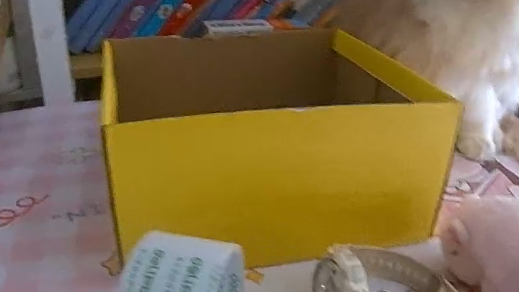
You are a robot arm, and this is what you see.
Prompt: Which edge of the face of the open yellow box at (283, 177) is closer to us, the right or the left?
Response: Left.

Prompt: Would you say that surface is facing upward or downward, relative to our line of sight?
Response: Down.

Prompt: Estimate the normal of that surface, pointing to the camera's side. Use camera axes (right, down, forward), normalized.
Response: (0.26, 0.46, -0.85)

